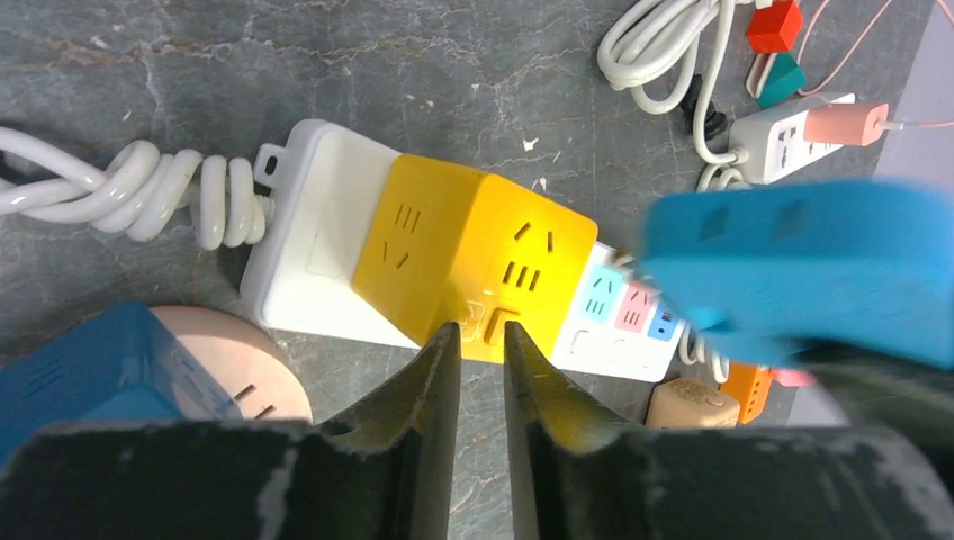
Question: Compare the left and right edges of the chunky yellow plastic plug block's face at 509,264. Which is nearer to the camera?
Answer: The left edge.

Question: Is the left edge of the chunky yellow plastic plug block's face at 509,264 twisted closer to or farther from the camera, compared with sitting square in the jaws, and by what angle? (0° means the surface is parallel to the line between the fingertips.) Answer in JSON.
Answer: {"direction": "closer", "degrees": 34}

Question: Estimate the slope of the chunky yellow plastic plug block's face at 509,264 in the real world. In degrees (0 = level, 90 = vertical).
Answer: 3 degrees.

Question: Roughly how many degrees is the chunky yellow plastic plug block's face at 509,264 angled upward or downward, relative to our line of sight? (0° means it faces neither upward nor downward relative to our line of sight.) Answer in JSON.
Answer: {"direction": "down", "degrees": 18}

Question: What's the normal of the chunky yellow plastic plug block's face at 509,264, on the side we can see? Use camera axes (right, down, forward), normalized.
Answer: x=0.56, y=0.25, z=-0.79

